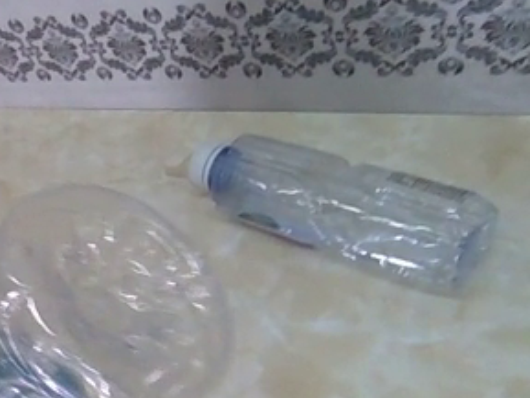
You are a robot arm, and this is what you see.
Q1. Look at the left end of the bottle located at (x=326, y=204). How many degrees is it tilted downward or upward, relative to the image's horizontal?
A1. up by 18 degrees

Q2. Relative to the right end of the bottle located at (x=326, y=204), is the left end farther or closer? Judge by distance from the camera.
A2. farther

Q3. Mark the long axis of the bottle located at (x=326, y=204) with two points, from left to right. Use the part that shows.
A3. (x=191, y=159) and (x=483, y=255)

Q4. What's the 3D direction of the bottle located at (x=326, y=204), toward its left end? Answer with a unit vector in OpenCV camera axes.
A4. [-0.84, -0.33, 0.42]

